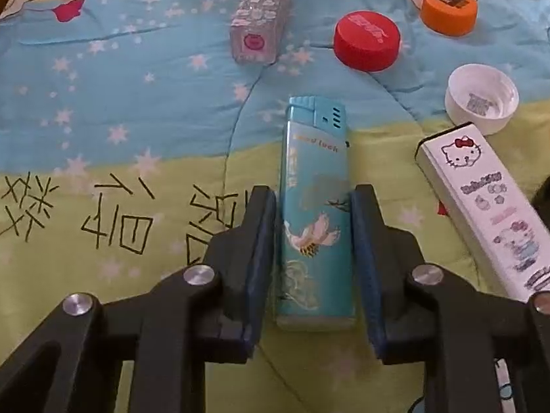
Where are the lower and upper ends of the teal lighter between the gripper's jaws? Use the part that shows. <313, 331> and <313, 96>
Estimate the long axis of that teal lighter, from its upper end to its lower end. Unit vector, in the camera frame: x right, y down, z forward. (-0.05, 0.92, -0.38)
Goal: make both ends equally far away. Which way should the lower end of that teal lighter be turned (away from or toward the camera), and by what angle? turn it away from the camera by 23 degrees
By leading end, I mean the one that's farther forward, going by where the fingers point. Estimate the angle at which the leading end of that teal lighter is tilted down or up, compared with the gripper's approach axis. up by 36 degrees
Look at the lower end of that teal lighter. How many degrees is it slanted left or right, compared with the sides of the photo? 0 degrees
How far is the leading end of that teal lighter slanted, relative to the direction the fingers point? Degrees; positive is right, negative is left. 0
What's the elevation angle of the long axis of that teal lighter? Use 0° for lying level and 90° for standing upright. 5 degrees
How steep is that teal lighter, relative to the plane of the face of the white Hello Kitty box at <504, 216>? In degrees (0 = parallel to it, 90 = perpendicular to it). 5 degrees
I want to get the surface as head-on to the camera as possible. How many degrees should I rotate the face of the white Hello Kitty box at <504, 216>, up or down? turn it down by 29 degrees
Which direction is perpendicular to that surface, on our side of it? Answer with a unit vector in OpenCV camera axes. (-0.06, -0.46, -0.89)
